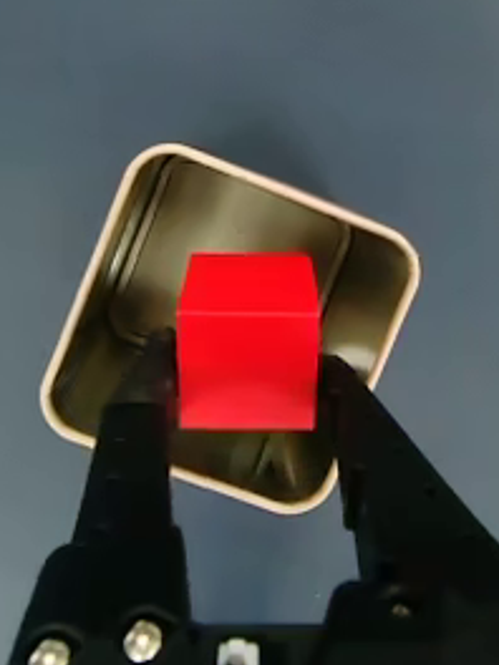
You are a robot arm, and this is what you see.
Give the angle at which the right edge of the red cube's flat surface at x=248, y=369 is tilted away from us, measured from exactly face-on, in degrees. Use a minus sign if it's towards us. -2
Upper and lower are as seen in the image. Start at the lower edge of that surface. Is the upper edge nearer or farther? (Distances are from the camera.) Nearer.
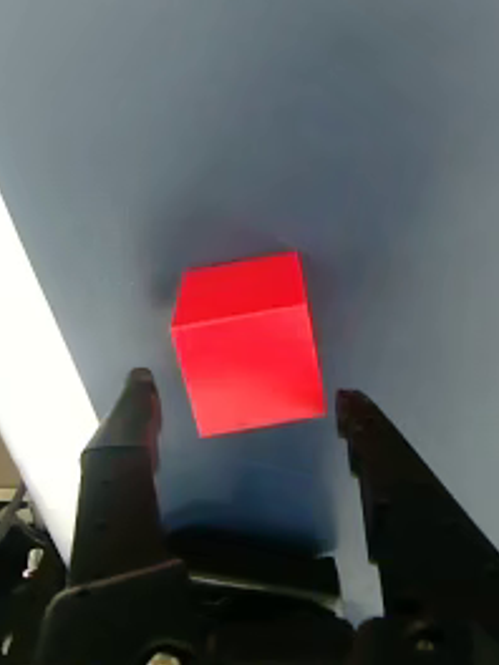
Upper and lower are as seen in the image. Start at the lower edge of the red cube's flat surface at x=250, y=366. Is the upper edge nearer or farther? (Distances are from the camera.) Nearer.
